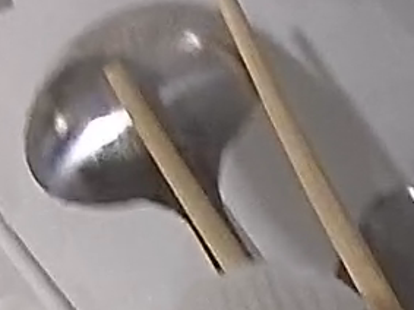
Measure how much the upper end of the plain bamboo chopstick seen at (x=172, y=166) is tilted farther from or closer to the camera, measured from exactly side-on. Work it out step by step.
Ends: upper (x=111, y=60); lower (x=237, y=269)
Axis, lower to upper (right, down, forward): x=-0.54, y=-0.84, z=0.11
Result: farther by 7°
